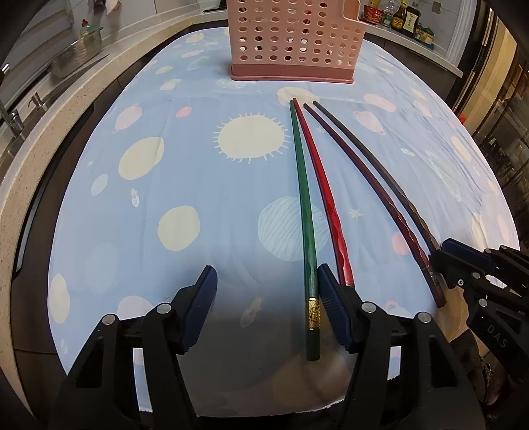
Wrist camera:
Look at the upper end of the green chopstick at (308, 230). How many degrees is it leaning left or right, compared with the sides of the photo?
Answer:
Left by 5 degrees.
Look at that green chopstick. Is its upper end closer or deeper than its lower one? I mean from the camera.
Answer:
Deeper.
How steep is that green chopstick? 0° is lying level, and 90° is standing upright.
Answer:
1 degree.
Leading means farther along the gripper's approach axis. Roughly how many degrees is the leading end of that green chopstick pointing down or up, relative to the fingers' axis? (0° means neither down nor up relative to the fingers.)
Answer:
Up by 47 degrees.
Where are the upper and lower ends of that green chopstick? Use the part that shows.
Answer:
(291, 100) and (313, 361)
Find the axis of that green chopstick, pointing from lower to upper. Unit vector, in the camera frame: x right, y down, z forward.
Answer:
(0.01, -0.89, 0.46)
